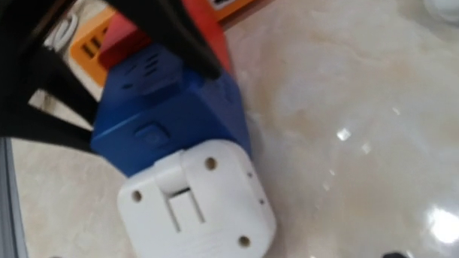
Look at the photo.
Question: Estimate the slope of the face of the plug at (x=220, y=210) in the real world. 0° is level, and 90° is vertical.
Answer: 32 degrees.

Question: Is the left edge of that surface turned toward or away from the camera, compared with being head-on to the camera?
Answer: Away.

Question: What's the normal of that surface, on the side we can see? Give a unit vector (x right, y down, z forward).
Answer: (-0.30, -0.03, -0.95)

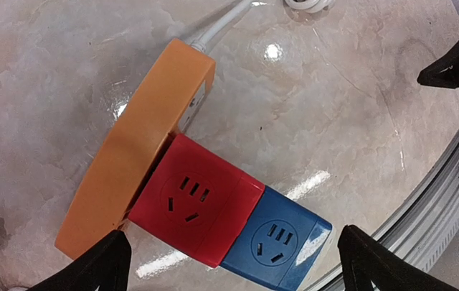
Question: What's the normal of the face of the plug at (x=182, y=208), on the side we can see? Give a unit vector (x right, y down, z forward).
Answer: (0.13, -0.08, -0.99)

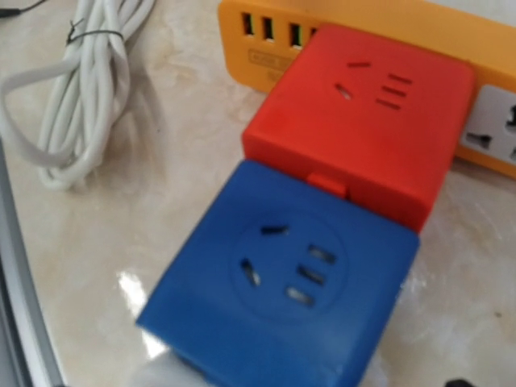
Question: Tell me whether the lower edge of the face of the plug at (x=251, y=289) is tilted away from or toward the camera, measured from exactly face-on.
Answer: Toward.

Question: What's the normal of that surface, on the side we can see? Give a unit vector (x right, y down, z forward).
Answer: (-0.09, -0.50, -0.86)

